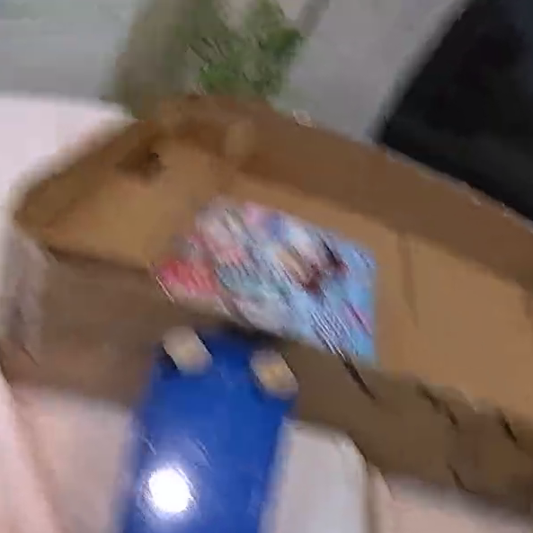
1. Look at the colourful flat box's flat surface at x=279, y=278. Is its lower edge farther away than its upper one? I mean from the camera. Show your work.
Normal (right, down, forward): (0.36, -0.81, -0.46)
Result: No
